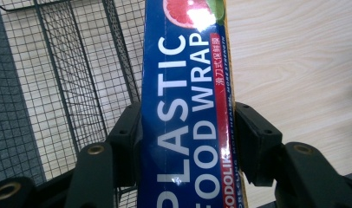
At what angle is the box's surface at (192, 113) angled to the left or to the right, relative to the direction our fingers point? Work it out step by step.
Normal (right, down, forward): (-0.09, -0.28, -0.96)
Fingers: (-0.04, -0.30, 0.95)
Result: To the left by 9°.
